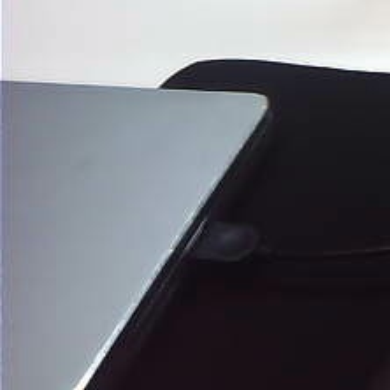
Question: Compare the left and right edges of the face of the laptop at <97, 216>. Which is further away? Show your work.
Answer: Normal (right, down, forward): x=-0.27, y=-0.71, z=-0.65
Result: The left edge

